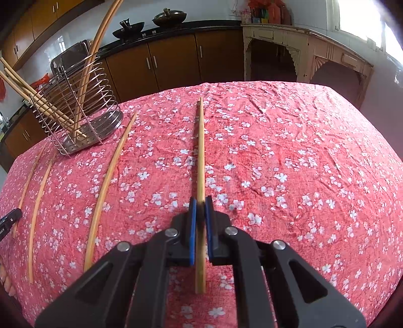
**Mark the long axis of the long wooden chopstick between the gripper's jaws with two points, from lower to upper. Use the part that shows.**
(200, 293) and (201, 97)

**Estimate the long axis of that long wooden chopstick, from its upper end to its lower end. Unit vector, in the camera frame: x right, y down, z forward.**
(0.00, 0.75, -0.66)

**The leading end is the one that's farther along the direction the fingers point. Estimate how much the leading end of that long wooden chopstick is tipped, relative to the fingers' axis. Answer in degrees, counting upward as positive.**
34

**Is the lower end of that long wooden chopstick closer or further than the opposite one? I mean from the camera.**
Closer

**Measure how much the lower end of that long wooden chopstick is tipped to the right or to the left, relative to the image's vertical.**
0 deg

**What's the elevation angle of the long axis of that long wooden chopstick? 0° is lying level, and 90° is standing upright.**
1 deg

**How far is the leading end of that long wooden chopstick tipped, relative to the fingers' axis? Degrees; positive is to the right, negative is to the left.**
0

